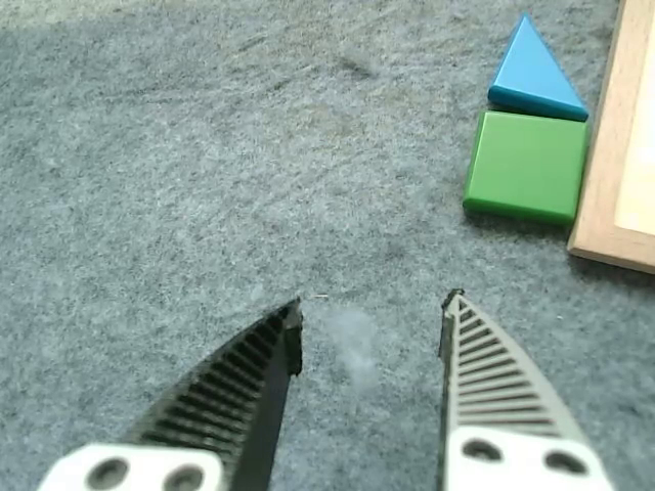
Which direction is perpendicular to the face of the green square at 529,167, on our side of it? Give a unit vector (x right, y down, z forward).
x=-0.20, y=-0.25, z=-0.95
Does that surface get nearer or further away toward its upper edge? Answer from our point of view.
further away
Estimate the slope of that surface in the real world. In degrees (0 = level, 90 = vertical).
1 deg
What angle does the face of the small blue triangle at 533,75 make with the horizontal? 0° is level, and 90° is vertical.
0 deg
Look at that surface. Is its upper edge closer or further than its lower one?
further
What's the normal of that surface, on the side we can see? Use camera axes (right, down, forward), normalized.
x=-0.21, y=-0.26, z=-0.94
